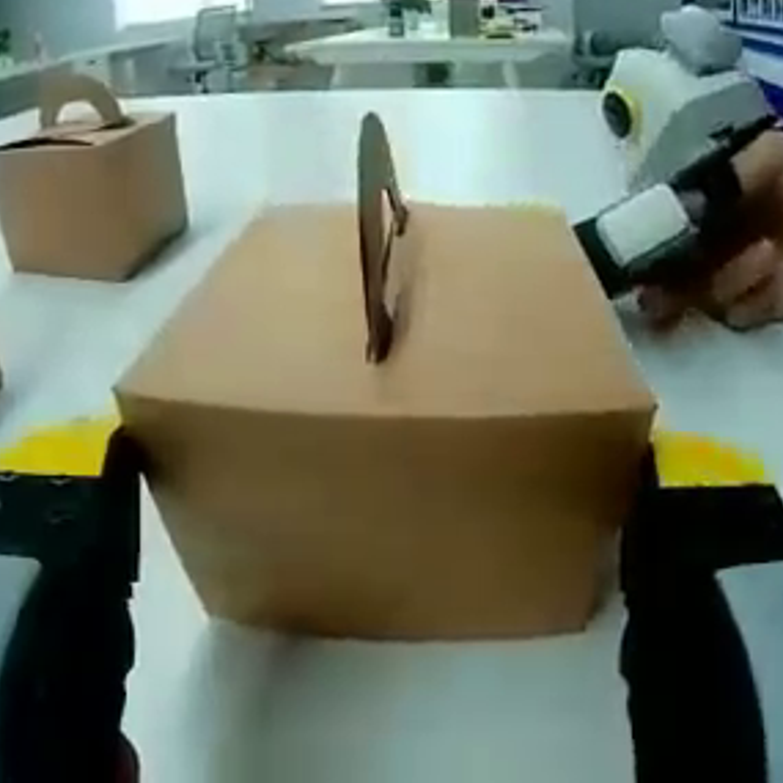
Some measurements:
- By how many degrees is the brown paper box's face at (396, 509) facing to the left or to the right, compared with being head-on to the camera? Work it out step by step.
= Normal (right, down, forward): [-0.05, 0.61, -0.79]
Result: To the left by 4°.
